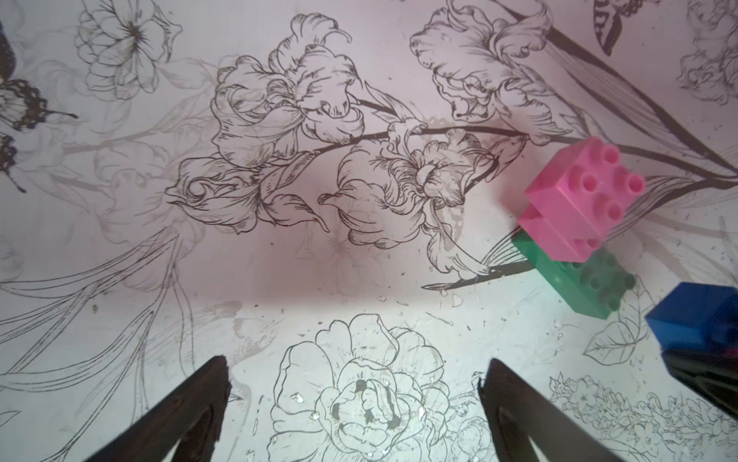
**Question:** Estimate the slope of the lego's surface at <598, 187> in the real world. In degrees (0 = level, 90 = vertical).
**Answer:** 6°.

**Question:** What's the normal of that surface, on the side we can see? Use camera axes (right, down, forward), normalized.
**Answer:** (0.06, -0.01, -1.00)

